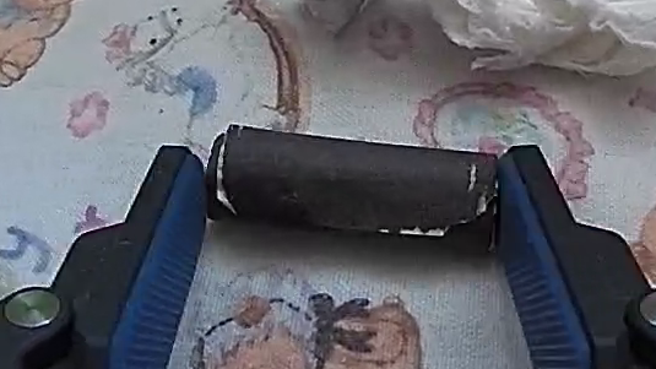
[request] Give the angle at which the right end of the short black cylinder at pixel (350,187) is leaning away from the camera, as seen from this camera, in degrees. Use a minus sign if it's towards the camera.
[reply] -8
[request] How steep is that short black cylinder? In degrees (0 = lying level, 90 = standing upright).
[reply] 0°
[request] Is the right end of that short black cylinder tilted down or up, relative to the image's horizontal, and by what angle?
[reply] down by 6°
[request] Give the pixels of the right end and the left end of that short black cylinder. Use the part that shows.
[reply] (495,200) and (206,168)
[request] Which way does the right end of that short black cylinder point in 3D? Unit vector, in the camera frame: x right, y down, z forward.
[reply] x=0.98, y=0.11, z=-0.16
